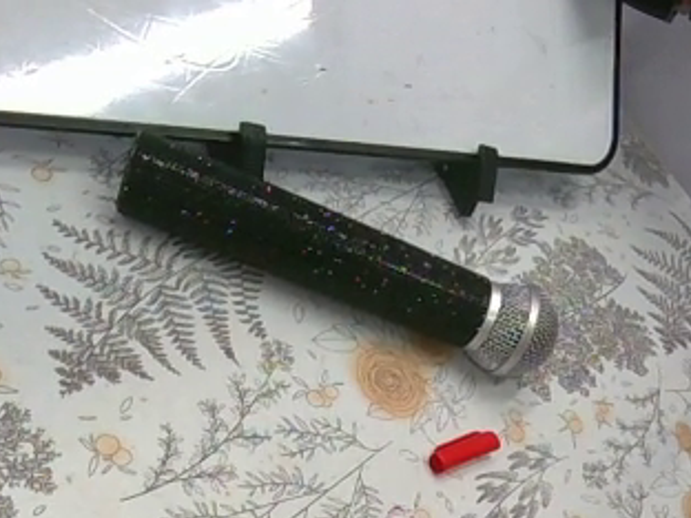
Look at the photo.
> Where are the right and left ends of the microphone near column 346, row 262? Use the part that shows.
column 552, row 348 and column 124, row 172
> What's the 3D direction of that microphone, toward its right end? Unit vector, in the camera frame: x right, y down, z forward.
x=0.92, y=0.36, z=0.19
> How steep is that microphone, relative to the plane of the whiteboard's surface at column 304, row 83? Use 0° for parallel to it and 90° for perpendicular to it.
16 degrees
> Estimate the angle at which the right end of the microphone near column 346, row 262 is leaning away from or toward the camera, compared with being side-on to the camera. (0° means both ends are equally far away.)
away by 12 degrees
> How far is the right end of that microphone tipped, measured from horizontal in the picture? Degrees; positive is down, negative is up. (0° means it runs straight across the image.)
22
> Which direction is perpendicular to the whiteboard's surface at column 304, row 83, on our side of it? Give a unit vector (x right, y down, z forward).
x=0.51, y=-0.10, z=-0.86
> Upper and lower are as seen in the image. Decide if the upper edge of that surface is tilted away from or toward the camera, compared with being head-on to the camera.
away
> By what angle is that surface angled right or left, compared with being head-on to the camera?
right by 29 degrees
